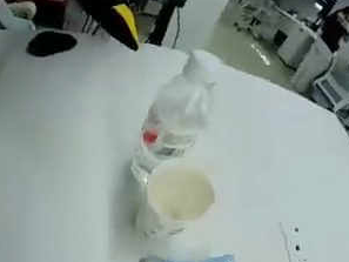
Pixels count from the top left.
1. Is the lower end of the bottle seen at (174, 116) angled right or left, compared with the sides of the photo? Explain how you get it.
Ends: lower (136, 179); upper (213, 55)
Result: Left
